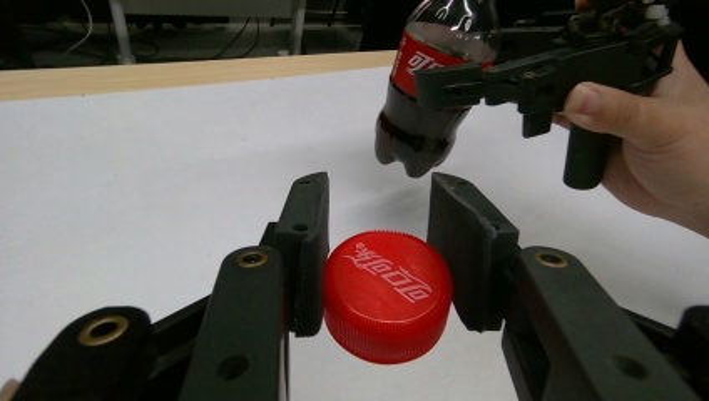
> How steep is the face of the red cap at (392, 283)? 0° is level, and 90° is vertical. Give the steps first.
Normal (right, down, forward): x=0.06, y=-0.78, z=-0.63
Up: x=0.22, y=-0.70, z=-0.68
Result: 11°
